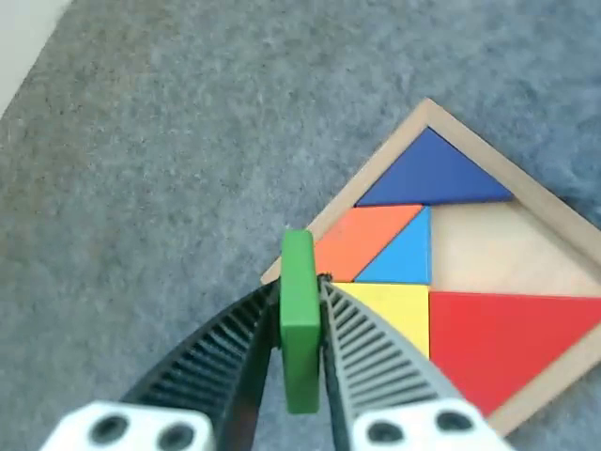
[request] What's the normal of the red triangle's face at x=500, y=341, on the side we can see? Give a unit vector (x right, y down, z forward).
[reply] x=-0.42, y=-0.09, z=-0.90
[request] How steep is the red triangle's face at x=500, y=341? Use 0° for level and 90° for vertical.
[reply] 1 degree
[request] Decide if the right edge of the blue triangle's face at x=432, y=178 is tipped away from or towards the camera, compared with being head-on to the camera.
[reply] towards the camera
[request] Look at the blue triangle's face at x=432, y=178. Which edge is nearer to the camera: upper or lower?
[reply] the lower edge
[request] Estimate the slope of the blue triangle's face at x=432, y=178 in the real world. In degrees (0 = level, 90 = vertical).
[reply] 2 degrees
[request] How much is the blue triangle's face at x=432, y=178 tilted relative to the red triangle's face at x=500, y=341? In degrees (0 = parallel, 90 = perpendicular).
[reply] 3 degrees
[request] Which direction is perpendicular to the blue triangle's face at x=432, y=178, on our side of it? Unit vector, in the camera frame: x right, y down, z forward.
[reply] x=-0.43, y=-0.14, z=-0.89
